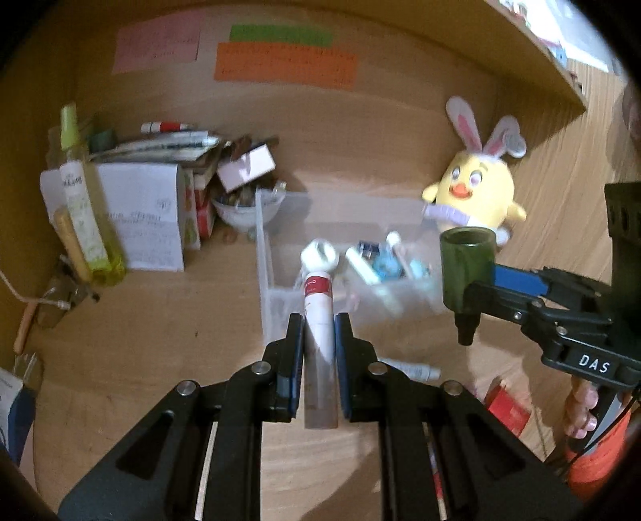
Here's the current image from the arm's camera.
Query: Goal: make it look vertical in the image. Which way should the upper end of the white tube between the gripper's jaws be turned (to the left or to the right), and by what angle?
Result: Turn it right by 3 deg
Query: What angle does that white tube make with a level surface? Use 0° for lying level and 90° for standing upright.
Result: 14 deg
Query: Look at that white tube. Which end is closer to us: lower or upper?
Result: Lower
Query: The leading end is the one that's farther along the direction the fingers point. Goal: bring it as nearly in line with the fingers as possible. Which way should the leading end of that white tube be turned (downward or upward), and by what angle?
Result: Turn it down by 39 deg
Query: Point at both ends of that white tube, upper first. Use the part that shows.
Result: 316,271 and 323,428
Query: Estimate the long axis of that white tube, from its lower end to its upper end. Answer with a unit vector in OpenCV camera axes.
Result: [-0.04, -0.81, 0.58]
